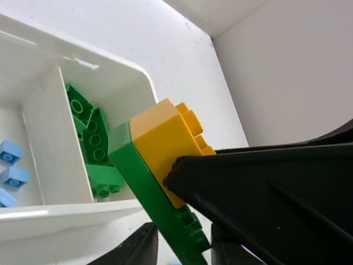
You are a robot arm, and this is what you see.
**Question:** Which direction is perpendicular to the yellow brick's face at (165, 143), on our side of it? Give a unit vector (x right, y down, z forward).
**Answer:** [-0.02, 0.16, -0.99]

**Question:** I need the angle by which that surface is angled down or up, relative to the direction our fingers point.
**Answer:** 31 degrees up.

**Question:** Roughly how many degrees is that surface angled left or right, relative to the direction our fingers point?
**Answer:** 3 degrees right.

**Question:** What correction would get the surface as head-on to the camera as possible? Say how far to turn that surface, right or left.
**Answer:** Turn it 3 degrees right.

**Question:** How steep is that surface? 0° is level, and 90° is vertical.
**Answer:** 67 degrees.

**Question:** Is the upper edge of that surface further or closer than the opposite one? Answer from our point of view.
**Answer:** Closer.

